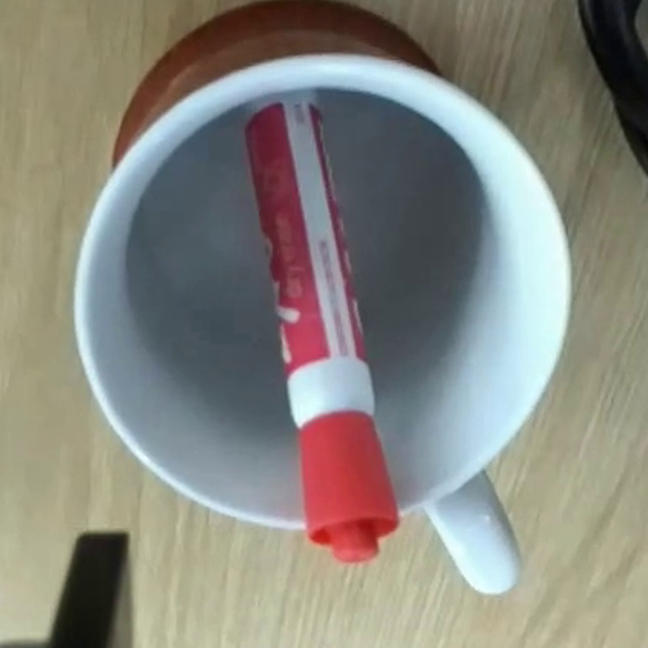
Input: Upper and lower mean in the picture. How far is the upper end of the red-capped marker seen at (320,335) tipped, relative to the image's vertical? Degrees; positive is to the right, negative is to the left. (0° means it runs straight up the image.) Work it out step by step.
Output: Ends: upper (282,100); lower (358,562)
Result: -9
